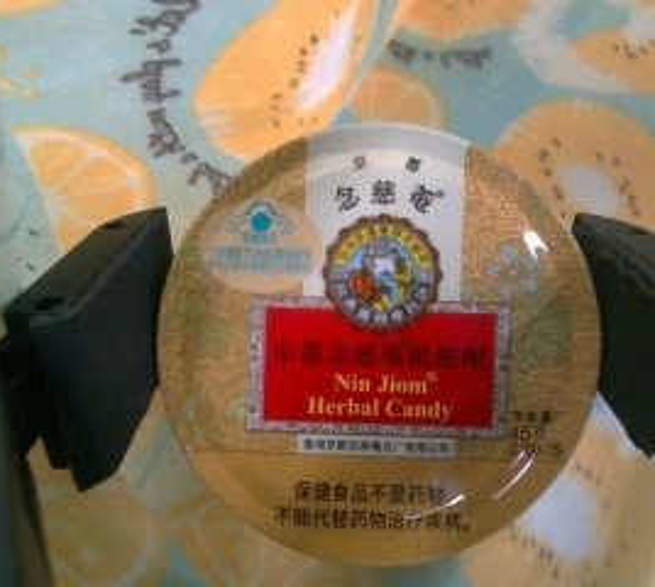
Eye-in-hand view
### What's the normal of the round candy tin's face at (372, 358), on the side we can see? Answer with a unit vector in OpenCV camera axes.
[-0.01, 0.00, -1.00]

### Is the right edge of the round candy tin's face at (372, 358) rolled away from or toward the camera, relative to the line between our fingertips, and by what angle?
0 deg

